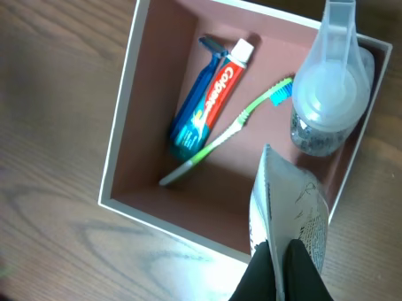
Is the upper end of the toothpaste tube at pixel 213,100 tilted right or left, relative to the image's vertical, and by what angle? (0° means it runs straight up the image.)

31 degrees right

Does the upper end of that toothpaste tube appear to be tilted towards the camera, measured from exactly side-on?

Yes

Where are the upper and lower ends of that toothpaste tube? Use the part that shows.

248,43 and 179,157

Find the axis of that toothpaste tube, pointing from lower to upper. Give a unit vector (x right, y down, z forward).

[0.47, -0.78, -0.42]

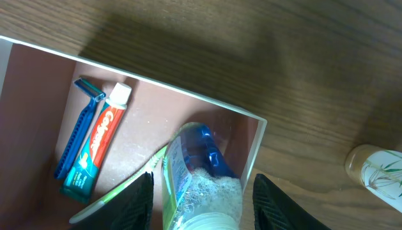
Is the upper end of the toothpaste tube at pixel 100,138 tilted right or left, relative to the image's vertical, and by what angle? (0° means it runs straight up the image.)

26 degrees right

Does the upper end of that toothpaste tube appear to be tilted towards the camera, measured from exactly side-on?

Yes

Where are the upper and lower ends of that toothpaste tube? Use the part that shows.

126,85 and 70,199

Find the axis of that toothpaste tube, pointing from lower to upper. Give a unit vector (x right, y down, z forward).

[0.49, -0.85, -0.17]

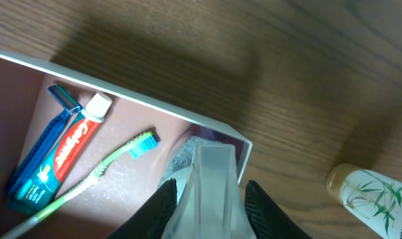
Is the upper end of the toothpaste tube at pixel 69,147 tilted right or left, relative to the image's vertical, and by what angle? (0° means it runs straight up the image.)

36 degrees right

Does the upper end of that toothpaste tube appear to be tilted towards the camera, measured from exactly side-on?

Yes

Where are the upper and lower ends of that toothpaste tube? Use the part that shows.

106,96 and 22,212

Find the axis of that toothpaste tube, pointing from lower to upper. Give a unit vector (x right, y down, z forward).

[0.61, -0.78, -0.11]

